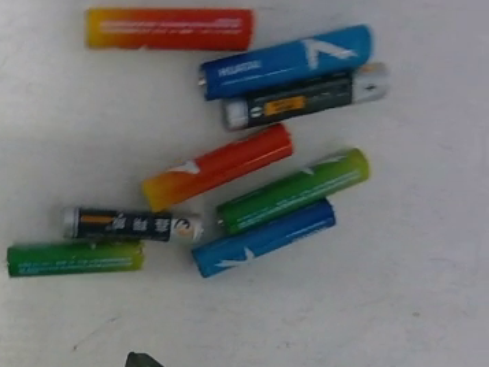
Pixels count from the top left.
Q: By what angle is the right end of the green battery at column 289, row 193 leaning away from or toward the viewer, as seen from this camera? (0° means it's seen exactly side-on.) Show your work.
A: Ends: right column 367, row 159; left column 220, row 223
Axis, left to right (right, down, forward): [0.90, -0.40, 0.14]
Result: Away by 12°.
